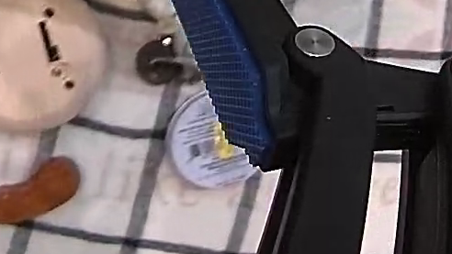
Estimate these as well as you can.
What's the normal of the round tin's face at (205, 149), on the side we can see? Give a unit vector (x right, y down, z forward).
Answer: [0.26, 0.12, -0.96]
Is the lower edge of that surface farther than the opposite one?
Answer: Yes
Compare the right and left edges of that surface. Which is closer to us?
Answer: Left
